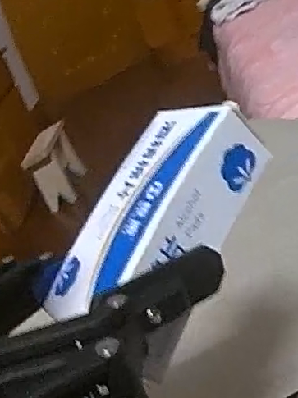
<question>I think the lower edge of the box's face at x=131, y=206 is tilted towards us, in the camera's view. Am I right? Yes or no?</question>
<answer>Yes.</answer>
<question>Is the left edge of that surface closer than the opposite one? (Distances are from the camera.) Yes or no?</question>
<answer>No.</answer>
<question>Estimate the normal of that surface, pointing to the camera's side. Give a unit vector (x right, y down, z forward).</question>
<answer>x=-0.67, y=-0.59, z=-0.45</answer>
